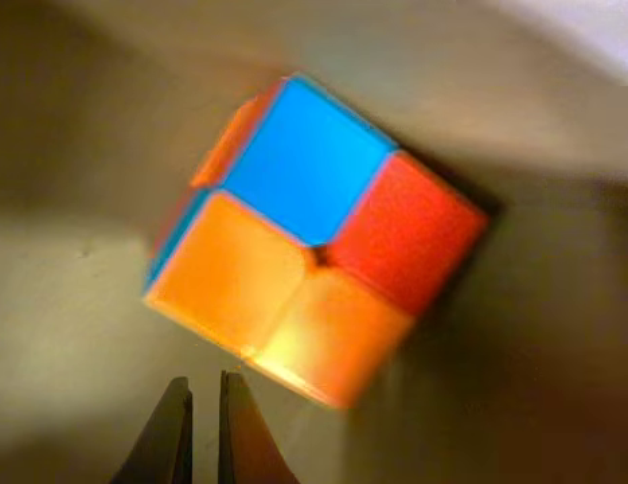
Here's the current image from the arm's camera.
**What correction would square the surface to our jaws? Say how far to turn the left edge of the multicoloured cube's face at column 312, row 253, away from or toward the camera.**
turn it away from the camera by 3°

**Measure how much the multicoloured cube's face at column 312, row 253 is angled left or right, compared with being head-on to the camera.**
right by 18°

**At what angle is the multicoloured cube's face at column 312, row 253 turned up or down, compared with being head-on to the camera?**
down by 9°

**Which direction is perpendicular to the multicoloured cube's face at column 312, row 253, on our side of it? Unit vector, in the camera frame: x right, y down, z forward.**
(0.30, 0.12, -0.95)

